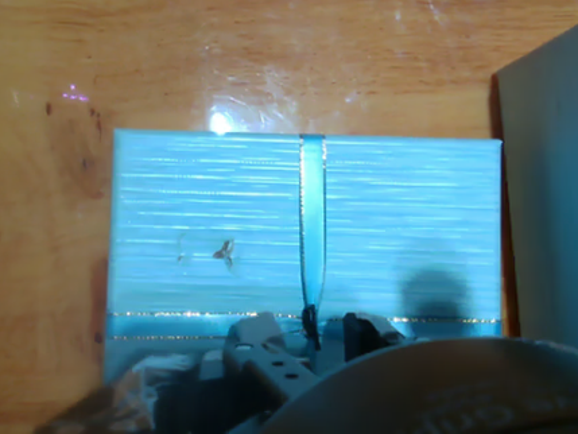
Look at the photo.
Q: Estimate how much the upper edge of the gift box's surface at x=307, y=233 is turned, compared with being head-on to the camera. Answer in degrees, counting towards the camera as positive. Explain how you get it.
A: Normal (right, down, forward): x=0.13, y=-0.03, z=-0.99
Result: 0
